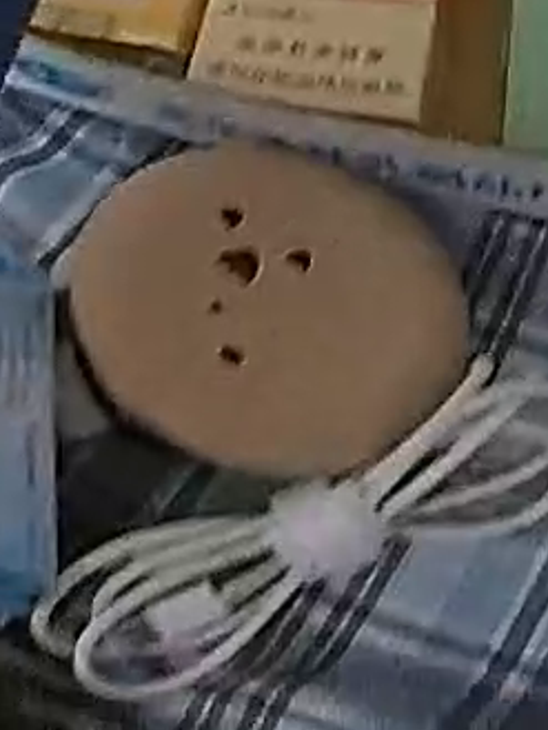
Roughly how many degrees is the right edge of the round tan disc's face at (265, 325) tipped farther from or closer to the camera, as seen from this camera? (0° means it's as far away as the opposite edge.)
farther from the camera by 5°
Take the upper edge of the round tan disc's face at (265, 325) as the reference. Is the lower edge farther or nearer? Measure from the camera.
nearer
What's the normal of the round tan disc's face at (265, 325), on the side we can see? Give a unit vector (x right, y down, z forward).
x=0.08, y=-0.36, z=-0.93
